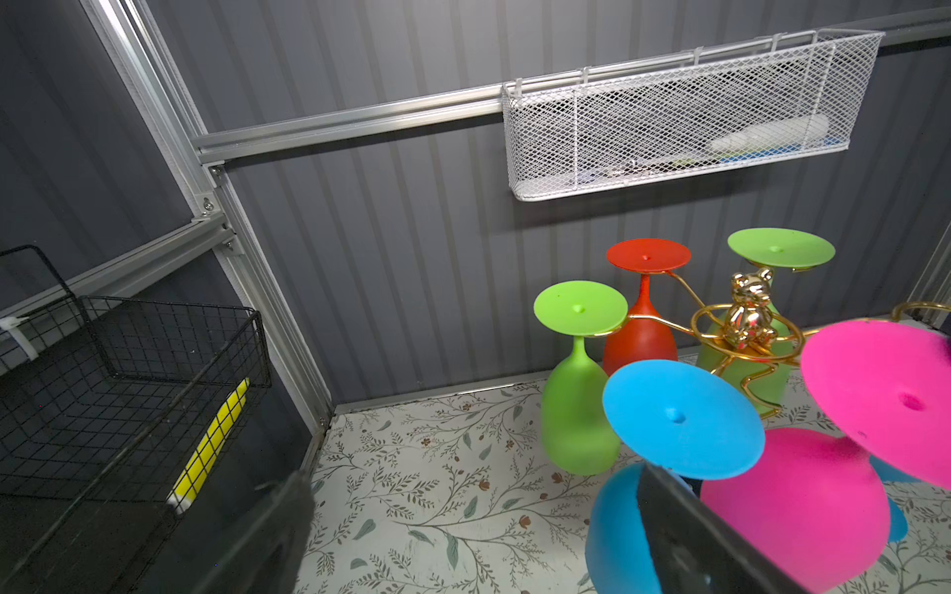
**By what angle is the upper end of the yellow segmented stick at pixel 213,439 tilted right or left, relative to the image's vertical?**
29° right

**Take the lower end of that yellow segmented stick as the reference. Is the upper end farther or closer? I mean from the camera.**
Farther

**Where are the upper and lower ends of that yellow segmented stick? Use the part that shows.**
247,378 and 173,513

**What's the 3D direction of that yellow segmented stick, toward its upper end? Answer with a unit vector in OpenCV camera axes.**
x=-0.17, y=-0.50, z=0.85

